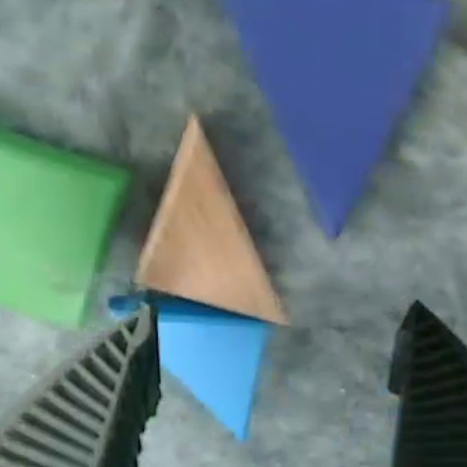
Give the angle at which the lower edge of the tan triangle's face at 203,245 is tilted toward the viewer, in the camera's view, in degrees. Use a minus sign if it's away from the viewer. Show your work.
Normal (right, down, forward): [0.03, 0.43, -0.90]
Result: -27
